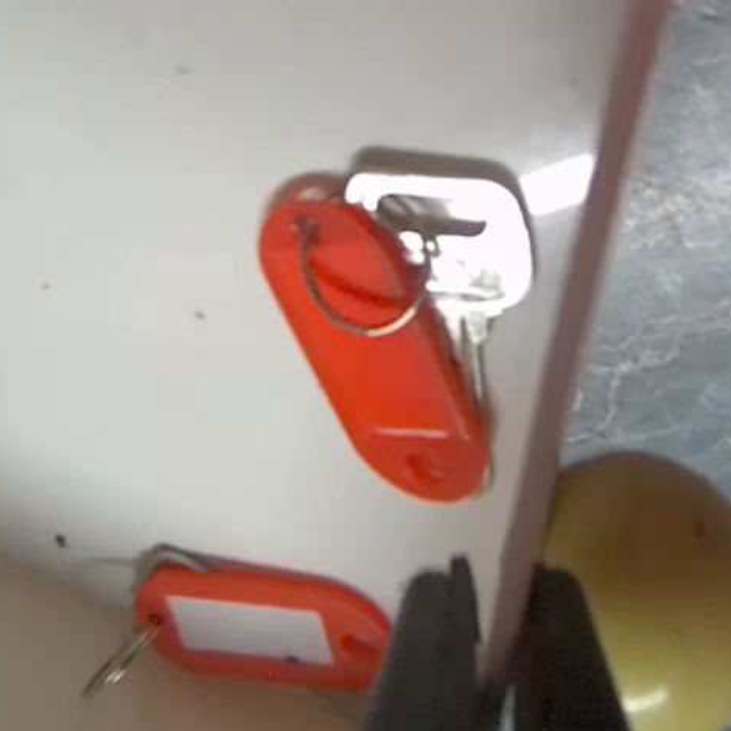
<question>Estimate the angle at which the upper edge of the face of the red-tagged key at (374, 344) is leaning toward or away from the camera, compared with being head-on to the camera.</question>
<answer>44 deg toward the camera</answer>
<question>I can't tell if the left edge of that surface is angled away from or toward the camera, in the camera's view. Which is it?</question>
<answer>away from the camera</answer>
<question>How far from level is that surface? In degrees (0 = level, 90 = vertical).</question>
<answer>4 deg</answer>
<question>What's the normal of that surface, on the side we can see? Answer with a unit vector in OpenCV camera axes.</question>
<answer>[-0.37, 0.65, -0.66]</answer>
